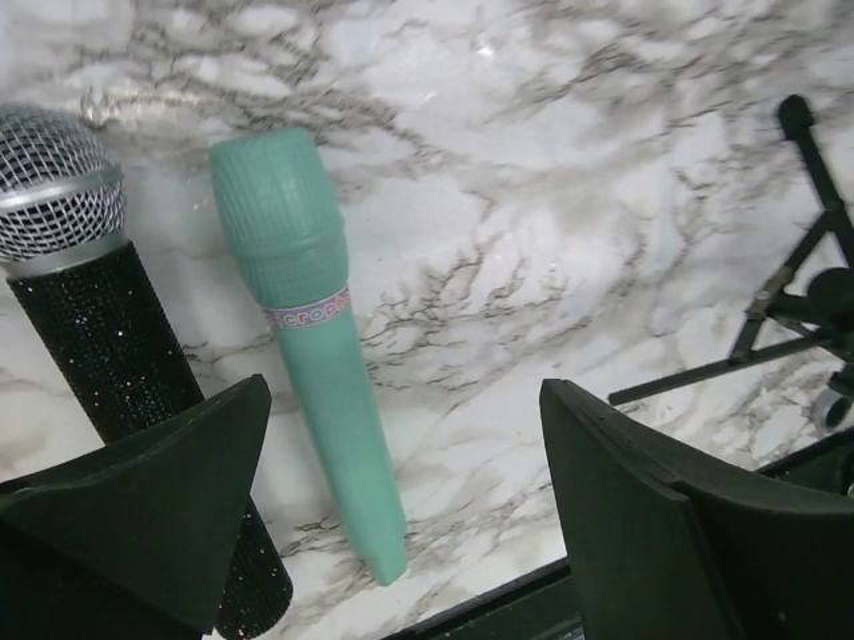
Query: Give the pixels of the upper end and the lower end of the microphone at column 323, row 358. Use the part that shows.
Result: column 256, row 134 and column 392, row 582
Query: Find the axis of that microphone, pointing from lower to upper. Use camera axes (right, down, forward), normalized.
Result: [-0.16, -0.88, -0.45]
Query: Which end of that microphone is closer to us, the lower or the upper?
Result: the upper end
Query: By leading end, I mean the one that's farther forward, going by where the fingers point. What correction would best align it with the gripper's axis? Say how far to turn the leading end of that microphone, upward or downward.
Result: turn it 68 degrees downward
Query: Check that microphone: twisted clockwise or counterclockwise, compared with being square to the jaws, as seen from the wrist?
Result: counterclockwise
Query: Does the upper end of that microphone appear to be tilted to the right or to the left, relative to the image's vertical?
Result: to the left
